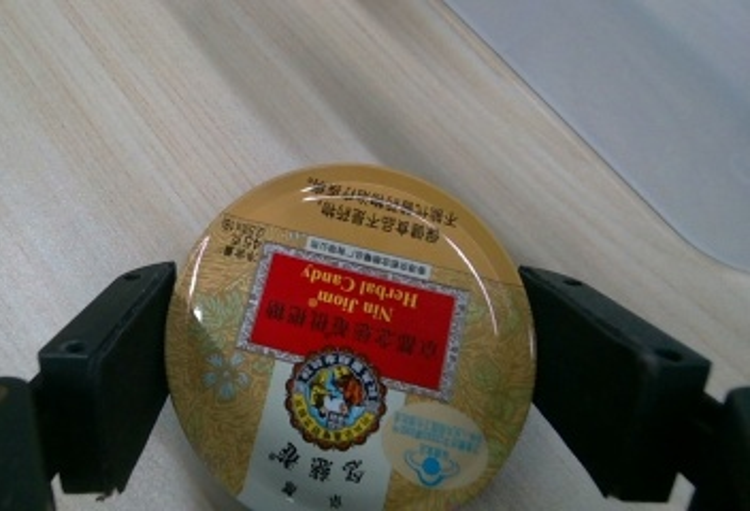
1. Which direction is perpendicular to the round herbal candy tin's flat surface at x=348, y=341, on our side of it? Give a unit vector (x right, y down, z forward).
[0.16, -0.22, -0.96]
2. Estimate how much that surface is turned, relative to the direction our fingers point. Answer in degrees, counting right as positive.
-1
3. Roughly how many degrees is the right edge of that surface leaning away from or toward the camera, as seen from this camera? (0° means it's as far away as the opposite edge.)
6 deg away
